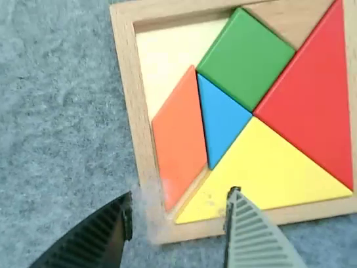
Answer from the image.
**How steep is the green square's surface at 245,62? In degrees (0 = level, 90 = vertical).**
0°

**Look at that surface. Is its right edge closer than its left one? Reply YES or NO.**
NO

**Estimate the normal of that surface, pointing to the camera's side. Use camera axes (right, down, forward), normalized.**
[0.12, 0.06, -0.99]

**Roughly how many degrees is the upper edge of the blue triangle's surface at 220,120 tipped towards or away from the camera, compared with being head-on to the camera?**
towards by 2°

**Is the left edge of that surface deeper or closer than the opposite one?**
closer

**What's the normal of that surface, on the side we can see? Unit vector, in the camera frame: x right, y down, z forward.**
[0.10, 0.07, -0.99]

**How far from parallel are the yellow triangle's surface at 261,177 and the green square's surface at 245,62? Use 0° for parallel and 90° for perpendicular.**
1°

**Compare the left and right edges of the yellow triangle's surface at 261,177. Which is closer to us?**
left

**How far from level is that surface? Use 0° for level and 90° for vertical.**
1°

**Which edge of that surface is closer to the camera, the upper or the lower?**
upper

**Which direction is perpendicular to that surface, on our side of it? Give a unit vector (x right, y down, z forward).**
[0.12, 0.08, -0.99]

